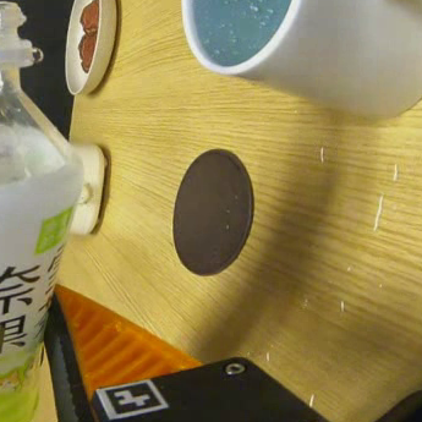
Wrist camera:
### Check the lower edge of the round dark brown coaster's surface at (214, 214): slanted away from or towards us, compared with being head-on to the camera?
towards

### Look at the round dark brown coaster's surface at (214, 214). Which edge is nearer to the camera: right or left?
right

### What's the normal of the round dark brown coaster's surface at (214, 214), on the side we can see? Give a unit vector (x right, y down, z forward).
(-0.80, -0.09, -0.60)

